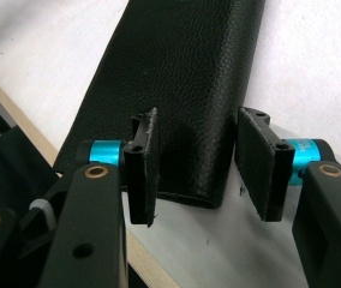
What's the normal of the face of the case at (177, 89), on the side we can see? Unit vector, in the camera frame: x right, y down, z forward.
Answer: (-0.46, -0.41, -0.79)
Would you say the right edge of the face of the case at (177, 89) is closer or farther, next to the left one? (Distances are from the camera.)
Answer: Closer.
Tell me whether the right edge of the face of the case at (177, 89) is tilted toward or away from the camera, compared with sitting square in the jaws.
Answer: Toward.
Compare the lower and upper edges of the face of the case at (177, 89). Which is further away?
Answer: Upper.
